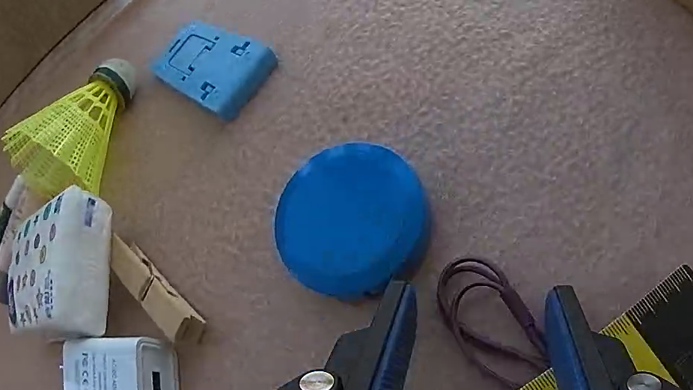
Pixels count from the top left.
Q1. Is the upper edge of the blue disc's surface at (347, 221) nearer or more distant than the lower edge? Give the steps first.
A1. Normal (right, down, forward): x=-0.35, y=-0.40, z=-0.85
Result: More distant.

